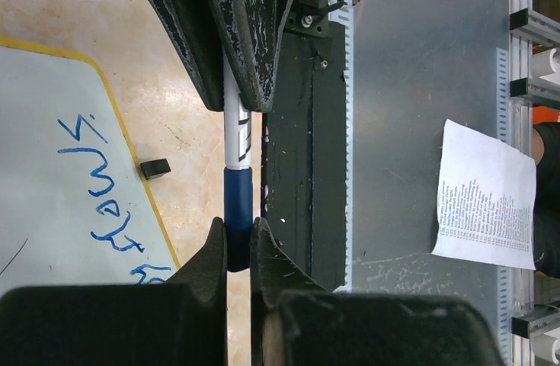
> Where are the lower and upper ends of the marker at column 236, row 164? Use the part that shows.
column 240, row 271 and column 232, row 54
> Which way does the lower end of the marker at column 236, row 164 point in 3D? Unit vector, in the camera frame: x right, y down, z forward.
[0.00, 0.95, 0.30]
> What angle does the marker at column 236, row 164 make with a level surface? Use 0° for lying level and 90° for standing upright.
16°.
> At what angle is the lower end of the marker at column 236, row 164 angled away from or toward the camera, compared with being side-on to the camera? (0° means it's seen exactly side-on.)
Away by 16°.
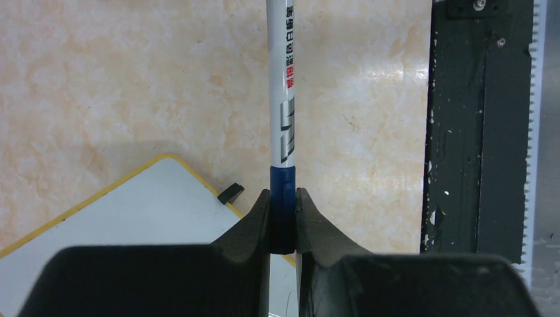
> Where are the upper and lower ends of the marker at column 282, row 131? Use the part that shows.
column 280, row 0 and column 284, row 253
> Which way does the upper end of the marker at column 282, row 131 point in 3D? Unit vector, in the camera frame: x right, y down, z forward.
[-0.01, -0.98, -0.19]
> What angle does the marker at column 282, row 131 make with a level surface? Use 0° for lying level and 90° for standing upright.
10°.
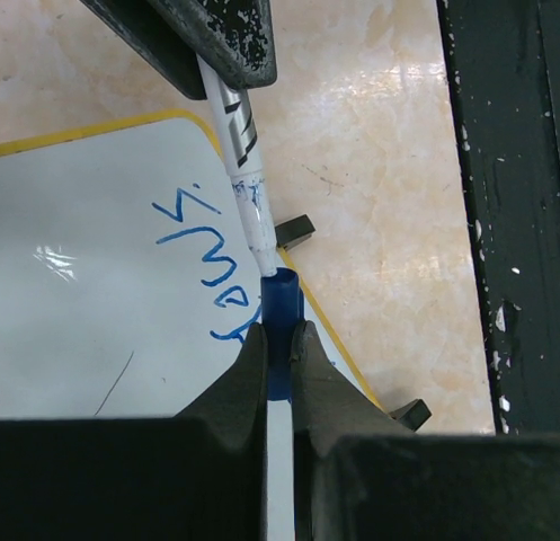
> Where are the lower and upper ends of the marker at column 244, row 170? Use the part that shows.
column 272, row 275 and column 213, row 55
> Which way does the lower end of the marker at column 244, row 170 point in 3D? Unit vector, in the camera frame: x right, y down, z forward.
[0.23, 0.90, 0.37]
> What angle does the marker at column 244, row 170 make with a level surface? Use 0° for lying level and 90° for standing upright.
19°.
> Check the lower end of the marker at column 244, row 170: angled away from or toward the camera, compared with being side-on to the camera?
Away.
